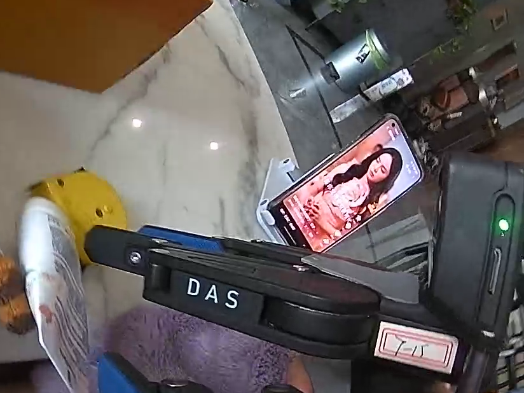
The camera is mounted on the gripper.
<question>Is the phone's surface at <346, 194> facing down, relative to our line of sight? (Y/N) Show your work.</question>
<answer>Normal (right, down, forward): x=-0.13, y=0.15, z=-0.98
Result: Y</answer>
